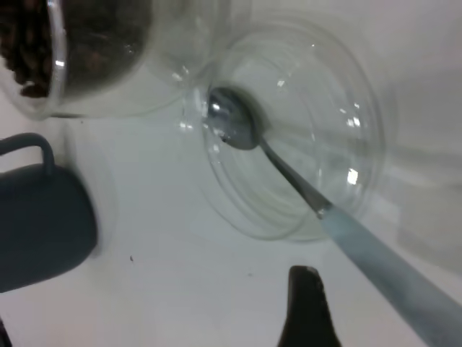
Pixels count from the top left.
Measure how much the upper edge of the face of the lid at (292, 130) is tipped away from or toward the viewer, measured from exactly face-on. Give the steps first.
Normal (right, down, forward): x=-0.72, y=0.28, z=-0.63
Result: 16 degrees toward
